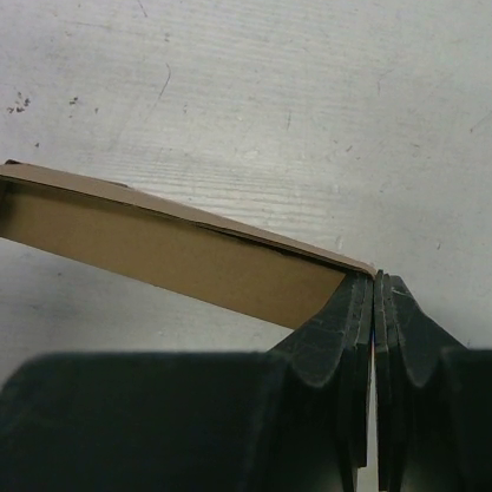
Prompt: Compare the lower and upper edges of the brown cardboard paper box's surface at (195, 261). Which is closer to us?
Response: Upper

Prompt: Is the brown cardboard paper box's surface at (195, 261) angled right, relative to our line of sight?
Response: No

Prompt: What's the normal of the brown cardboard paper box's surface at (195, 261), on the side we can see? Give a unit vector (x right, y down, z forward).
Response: x=-0.33, y=0.29, z=-0.90

